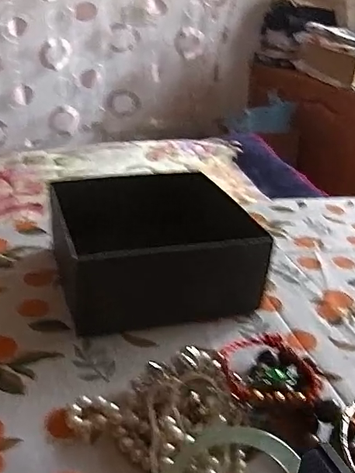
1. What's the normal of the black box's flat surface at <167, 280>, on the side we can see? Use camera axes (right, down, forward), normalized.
[0.33, 0.46, -0.82]
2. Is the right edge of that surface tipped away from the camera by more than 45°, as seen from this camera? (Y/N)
N
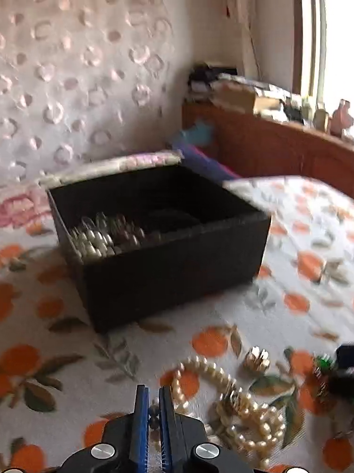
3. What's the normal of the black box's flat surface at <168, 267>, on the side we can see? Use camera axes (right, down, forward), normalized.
[0.48, 0.47, -0.74]
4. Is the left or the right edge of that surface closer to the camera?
Left
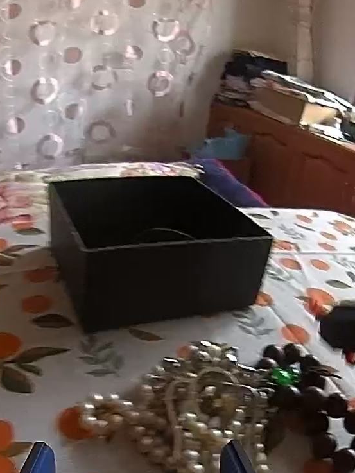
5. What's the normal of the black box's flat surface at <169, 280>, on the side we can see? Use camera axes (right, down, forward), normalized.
[0.40, 0.45, -0.80]
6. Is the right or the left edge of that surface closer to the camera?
Left
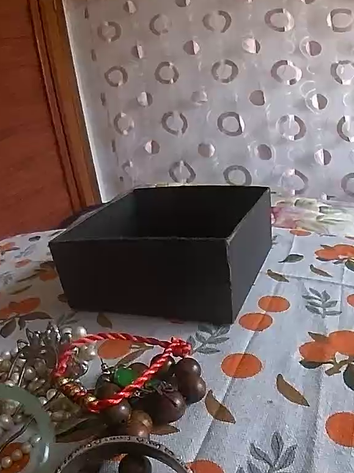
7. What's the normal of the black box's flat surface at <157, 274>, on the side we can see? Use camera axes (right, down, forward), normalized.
[-0.37, 0.39, -0.84]
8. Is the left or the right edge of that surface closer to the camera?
Right
